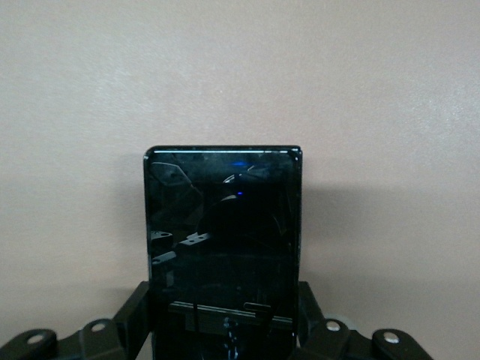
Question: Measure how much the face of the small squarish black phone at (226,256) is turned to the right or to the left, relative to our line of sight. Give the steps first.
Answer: Normal (right, down, forward): x=-0.10, y=0.09, z=-0.99
Result: to the left by 9 deg

